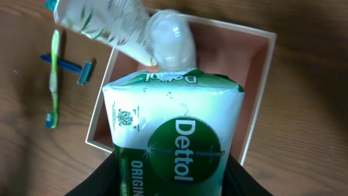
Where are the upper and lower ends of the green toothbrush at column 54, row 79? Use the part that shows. column 54, row 29 and column 54, row 128
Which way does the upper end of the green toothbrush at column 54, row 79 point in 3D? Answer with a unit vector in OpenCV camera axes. [0.01, -1.00, -0.02]
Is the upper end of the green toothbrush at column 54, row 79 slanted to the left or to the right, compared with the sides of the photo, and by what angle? 0 degrees
